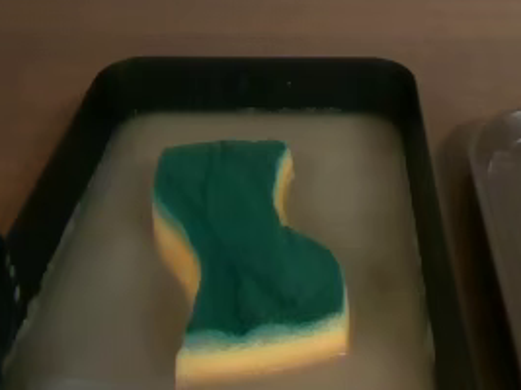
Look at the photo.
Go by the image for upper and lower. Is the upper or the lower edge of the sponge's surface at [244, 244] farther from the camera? Upper
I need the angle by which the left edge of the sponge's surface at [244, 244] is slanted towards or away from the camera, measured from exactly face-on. 5 degrees away
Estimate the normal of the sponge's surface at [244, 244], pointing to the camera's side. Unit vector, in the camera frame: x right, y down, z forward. (-0.05, -0.71, -0.71)
